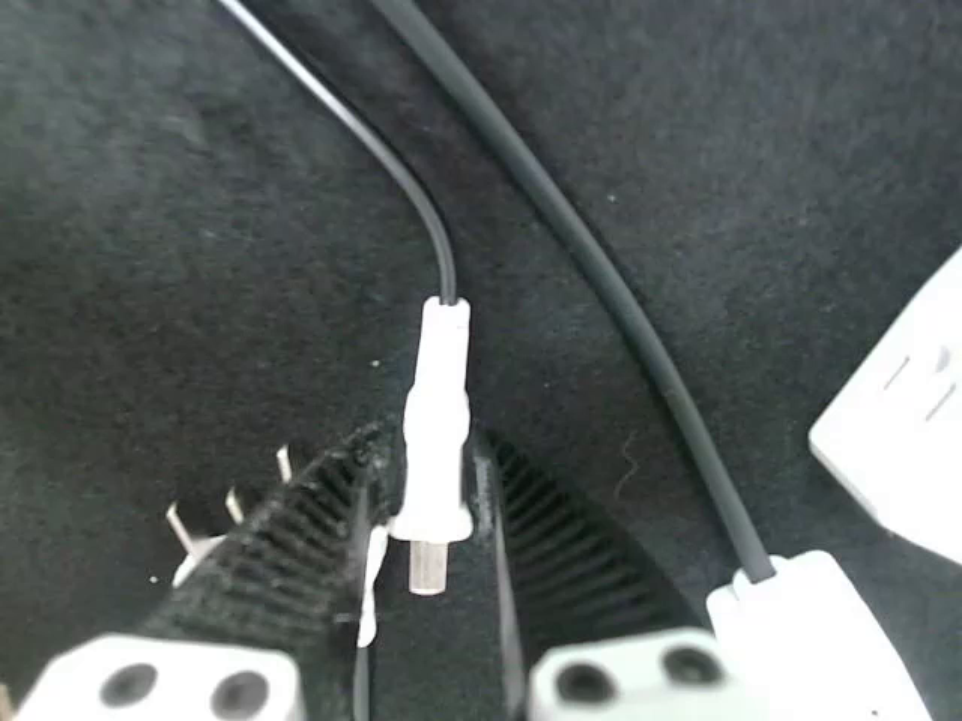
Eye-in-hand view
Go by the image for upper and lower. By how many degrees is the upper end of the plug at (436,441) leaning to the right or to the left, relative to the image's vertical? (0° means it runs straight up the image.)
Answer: 4 degrees to the right.
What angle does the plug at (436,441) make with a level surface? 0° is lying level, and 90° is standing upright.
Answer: 22 degrees.
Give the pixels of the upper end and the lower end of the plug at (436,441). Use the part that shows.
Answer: (445,298) and (427,594)
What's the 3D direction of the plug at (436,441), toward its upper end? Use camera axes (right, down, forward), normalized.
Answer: [0.06, -1.00, -0.05]
